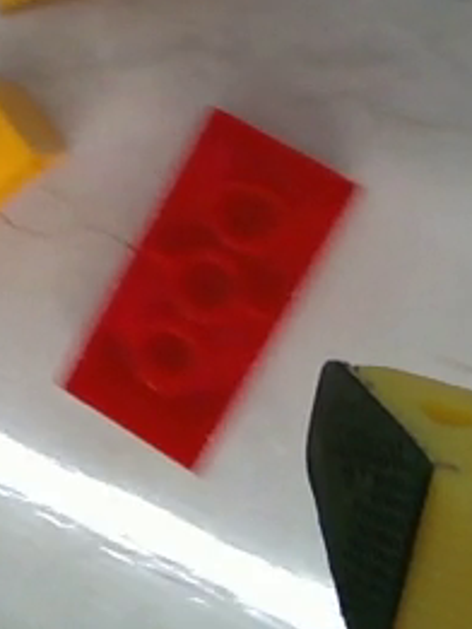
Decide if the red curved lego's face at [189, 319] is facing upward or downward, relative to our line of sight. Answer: down
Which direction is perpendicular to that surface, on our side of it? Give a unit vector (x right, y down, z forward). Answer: x=-0.04, y=0.18, z=-0.98
